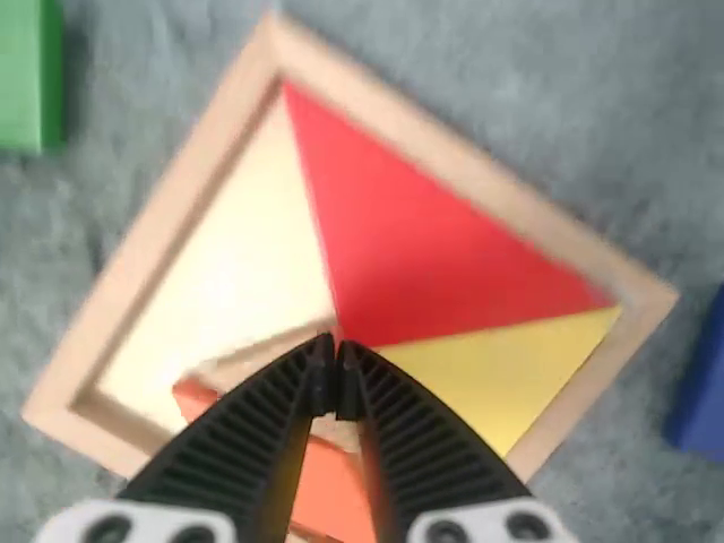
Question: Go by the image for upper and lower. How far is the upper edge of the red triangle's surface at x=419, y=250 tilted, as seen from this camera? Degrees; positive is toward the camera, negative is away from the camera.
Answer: 8

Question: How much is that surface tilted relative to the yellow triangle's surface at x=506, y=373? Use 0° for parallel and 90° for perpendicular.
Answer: 2 degrees

